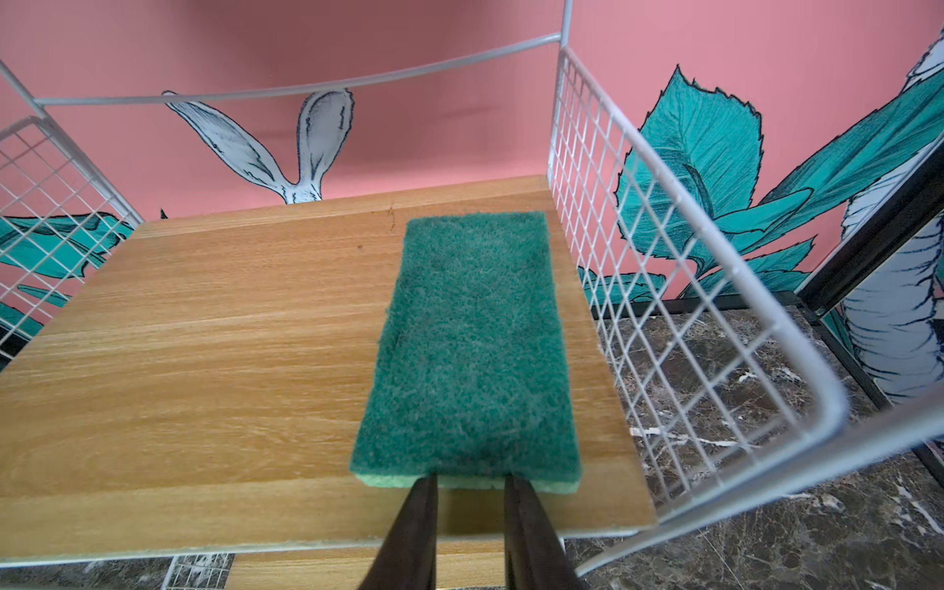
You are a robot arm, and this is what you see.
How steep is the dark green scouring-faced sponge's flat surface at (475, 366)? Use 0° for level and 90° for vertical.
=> 1°
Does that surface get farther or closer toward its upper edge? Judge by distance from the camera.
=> Farther
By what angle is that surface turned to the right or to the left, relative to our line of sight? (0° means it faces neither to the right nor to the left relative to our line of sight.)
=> To the left by 6°
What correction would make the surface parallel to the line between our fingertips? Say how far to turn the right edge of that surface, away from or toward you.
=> Turn it away from me by 6°
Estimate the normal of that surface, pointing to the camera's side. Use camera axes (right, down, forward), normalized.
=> x=-0.09, y=-0.64, z=-0.76
